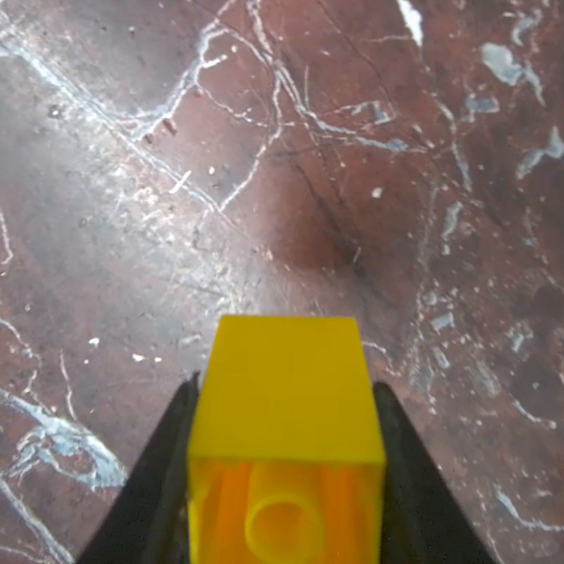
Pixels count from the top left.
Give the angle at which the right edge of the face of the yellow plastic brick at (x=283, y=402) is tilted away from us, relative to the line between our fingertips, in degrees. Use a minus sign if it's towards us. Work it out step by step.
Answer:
Normal (right, down, forward): [0.04, -0.89, -0.45]
Line between the fingertips: [1.00, 0.01, 0.00]
Result: 2
